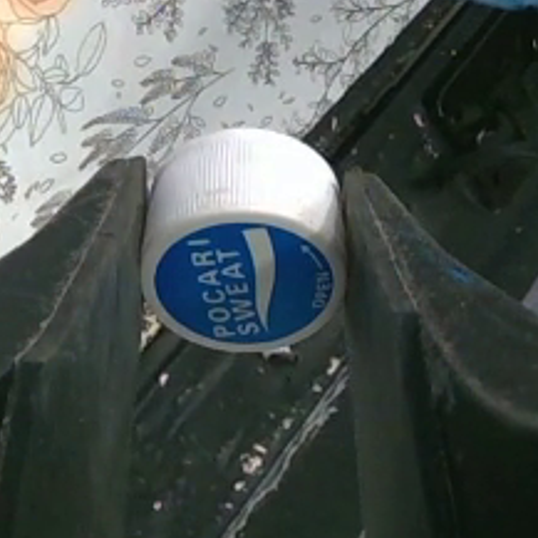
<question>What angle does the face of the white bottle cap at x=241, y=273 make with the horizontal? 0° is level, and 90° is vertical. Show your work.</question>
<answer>Normal (right, down, forward): [0.01, 0.67, -0.74]
Up: [0.63, 0.07, -0.78]
Result: 51°</answer>
